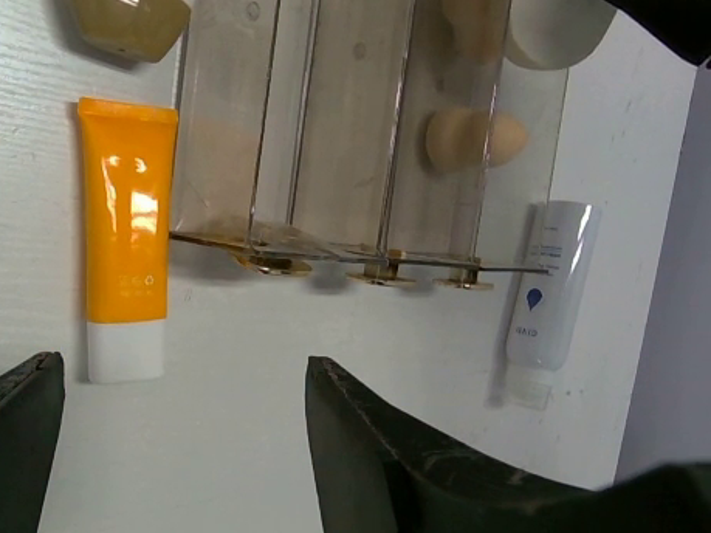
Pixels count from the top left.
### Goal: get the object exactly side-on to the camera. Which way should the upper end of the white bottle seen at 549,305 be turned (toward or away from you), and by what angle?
Turn it 3° toward me

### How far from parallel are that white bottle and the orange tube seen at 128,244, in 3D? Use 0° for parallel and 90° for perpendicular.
12°

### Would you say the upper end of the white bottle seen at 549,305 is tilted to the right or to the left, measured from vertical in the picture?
Right

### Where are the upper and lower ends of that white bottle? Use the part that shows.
576,202 and 522,405

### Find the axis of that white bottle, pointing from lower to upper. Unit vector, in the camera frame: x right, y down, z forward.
(0.23, -0.97, 0.05)

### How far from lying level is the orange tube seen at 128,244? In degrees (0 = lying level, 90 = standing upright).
5°

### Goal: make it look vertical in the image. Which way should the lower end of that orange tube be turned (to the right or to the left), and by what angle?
Turn it 1° right

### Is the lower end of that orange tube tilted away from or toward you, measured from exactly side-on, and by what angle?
1° toward

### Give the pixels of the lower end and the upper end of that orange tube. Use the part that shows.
125,382 and 131,101

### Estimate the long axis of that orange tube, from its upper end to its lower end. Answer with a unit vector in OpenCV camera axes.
(-0.04, 1.00, 0.00)

